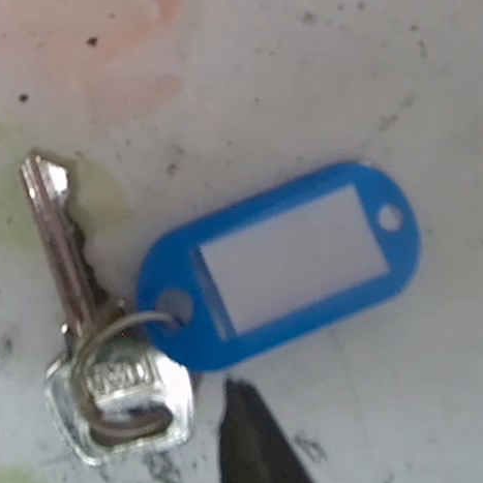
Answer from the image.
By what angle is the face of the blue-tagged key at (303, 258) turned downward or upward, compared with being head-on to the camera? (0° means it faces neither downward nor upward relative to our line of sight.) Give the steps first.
Normal (right, down, forward): (0.21, 0.40, -0.89)
Result: 25 deg down.
